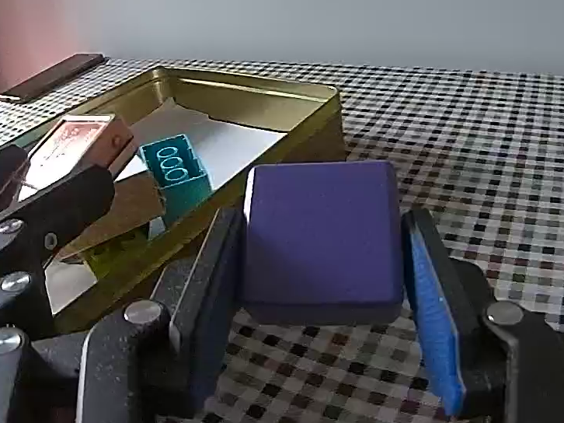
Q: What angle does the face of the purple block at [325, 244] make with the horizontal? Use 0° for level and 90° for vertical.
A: 27°
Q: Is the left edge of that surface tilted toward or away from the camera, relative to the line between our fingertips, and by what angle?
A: 4° away from the camera
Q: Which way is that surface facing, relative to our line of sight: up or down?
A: up
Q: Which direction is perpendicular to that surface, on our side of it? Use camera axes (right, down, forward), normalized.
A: [-0.13, -0.44, -0.89]
